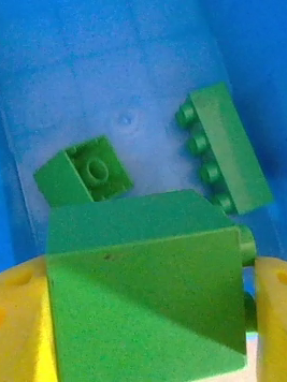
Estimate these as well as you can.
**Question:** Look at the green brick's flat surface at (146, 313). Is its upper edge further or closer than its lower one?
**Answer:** closer

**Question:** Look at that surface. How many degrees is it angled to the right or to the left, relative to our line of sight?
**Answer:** 8° right

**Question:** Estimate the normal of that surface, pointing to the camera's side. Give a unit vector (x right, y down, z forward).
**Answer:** [0.12, 0.21, -0.97]

